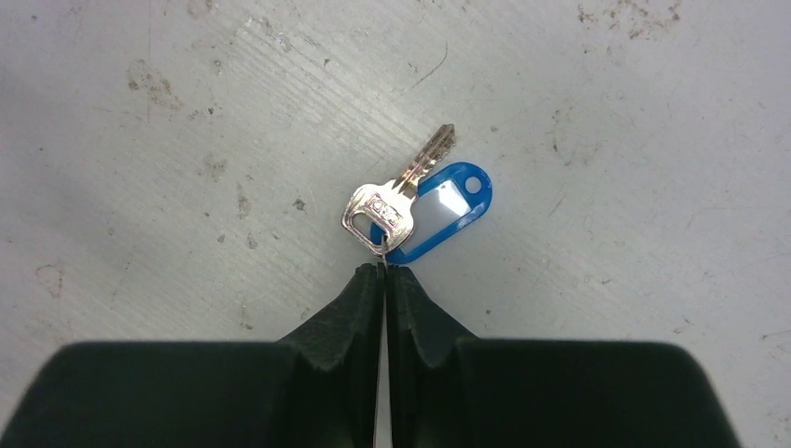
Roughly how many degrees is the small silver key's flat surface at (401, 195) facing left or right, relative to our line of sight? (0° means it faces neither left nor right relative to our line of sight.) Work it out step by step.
Normal (right, down, forward): x=0.02, y=0.00, z=-1.00
Result: right by 2 deg
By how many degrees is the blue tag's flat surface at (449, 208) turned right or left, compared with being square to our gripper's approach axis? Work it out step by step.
Normal (right, down, forward): x=0.03, y=0.11, z=-0.99
Fingers: x=-0.01, y=-0.77, z=0.64
Result: right by 2 deg
